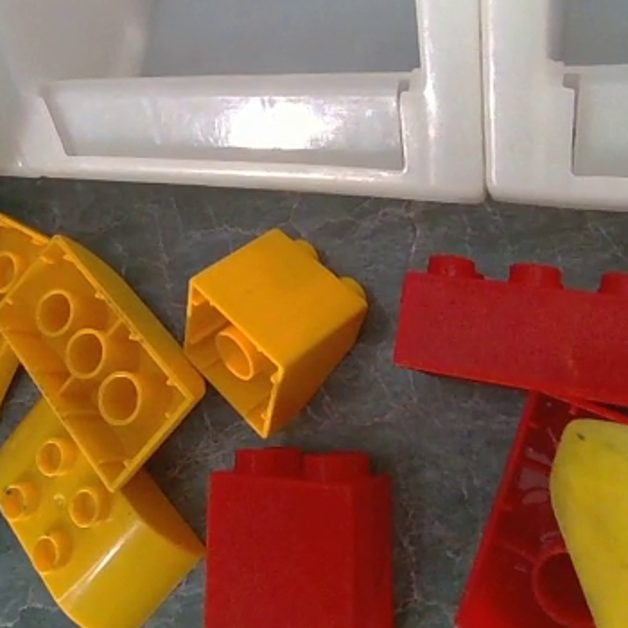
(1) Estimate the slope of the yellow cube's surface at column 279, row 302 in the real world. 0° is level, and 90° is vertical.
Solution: 44 degrees
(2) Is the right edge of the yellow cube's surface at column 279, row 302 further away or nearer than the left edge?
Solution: Further away
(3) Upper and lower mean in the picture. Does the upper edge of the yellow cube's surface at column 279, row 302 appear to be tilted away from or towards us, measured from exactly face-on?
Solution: Away
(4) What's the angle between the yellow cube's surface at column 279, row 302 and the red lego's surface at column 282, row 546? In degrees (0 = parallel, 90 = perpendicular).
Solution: 42 degrees
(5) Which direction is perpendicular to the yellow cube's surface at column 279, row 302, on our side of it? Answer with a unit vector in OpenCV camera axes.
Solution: [0.19, -0.61, -0.77]
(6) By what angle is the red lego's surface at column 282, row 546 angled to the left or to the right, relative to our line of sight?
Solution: Left by 20 degrees
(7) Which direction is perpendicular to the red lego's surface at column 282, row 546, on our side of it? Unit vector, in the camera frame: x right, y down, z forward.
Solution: [-0.30, -0.11, -0.95]
